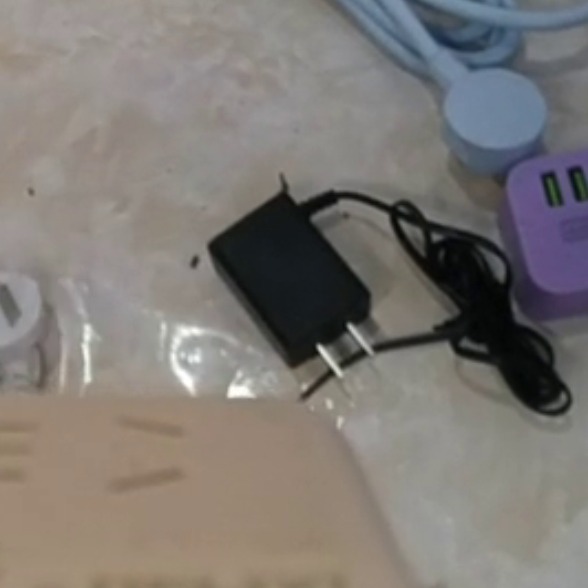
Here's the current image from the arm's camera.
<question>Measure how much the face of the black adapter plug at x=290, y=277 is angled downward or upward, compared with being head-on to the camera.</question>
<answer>upward by 19°</answer>
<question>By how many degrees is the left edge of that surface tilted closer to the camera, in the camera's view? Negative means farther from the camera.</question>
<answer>-5</answer>
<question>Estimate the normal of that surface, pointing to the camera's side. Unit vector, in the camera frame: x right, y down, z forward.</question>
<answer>x=-0.07, y=-0.31, z=-0.95</answer>
